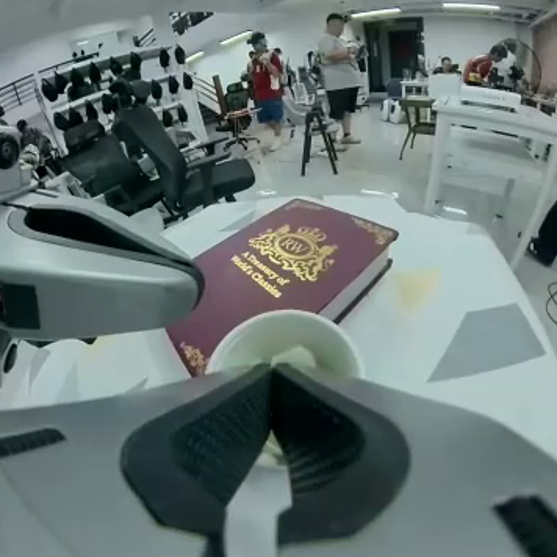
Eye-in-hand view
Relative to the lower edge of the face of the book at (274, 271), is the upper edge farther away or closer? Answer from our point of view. farther away
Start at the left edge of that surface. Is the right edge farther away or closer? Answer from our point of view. closer
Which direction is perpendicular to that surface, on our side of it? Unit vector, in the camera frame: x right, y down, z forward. (-0.20, -0.68, -0.71)
